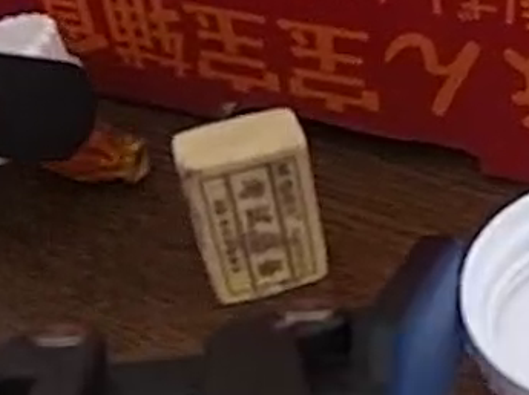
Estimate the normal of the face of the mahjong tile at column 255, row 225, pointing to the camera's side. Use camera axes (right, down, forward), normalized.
[0.21, 0.57, -0.79]
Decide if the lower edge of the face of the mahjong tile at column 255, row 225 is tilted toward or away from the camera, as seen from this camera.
Away from the camera.
